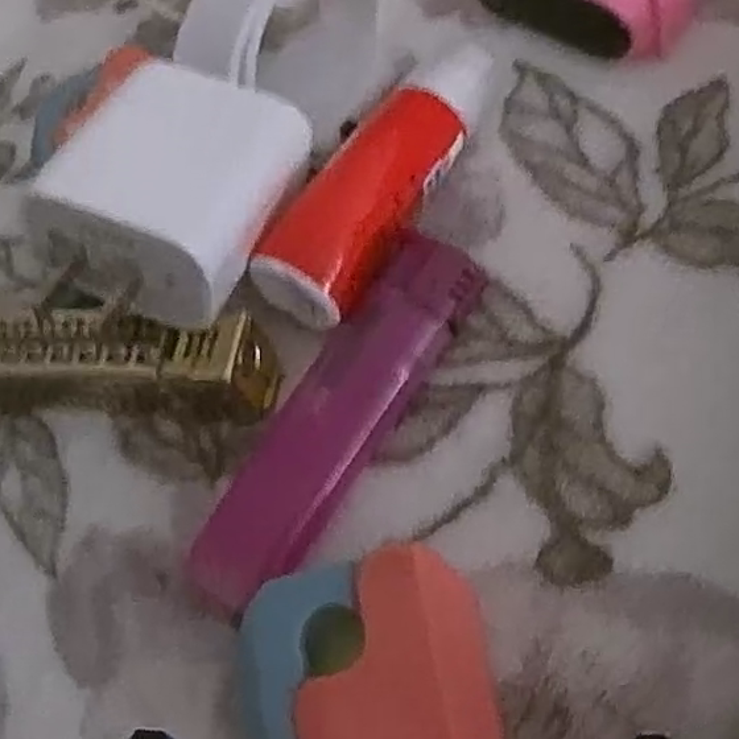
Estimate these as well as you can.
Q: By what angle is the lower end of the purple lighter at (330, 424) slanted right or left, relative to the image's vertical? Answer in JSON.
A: {"direction": "left", "degrees": 35}
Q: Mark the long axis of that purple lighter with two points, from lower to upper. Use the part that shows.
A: (208, 604) and (455, 247)
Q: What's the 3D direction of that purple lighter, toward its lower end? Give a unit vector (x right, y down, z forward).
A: (-0.56, 0.80, -0.20)
